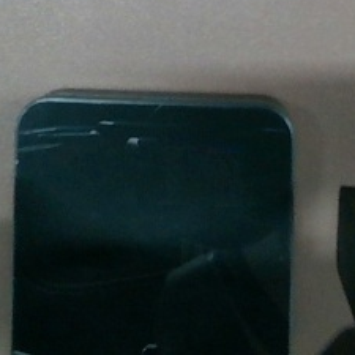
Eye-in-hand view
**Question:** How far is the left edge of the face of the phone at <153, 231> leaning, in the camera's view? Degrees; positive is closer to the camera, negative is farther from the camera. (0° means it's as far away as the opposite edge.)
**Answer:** -8

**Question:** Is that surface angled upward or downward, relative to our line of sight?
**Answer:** Downward

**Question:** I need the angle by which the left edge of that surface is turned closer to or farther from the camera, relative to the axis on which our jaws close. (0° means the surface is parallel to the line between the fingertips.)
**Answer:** Farther from the camera by 3 degrees

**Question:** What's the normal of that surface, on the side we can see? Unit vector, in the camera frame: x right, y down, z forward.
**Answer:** x=-0.10, y=0.27, z=-0.96

